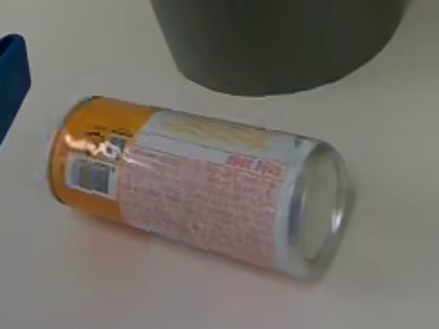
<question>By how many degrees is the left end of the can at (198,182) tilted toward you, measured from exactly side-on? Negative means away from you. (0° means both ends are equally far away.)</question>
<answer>-33</answer>
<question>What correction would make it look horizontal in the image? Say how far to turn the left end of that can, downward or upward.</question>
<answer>Turn it down by 16°.</answer>
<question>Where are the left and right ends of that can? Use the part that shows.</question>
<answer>(52,140) and (344,223)</answer>
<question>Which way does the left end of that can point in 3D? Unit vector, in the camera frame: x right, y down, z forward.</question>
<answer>x=-0.84, y=-0.22, z=0.50</answer>
